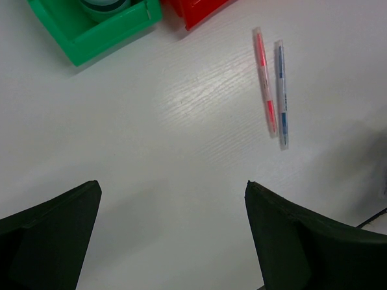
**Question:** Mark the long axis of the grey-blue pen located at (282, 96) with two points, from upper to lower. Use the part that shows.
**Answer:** (280, 40) and (284, 149)

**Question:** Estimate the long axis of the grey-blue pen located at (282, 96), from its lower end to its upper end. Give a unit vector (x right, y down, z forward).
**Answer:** [-0.06, -1.00, -0.05]

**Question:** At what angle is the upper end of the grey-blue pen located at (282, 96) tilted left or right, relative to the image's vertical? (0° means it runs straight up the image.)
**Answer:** 2 deg left

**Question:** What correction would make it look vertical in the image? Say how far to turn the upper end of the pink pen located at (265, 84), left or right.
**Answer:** turn it 10 deg right

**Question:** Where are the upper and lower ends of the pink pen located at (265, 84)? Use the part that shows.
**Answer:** (256, 28) and (274, 136)

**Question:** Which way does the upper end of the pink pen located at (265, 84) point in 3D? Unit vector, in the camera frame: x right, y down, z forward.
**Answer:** [-0.20, -0.98, -0.08]

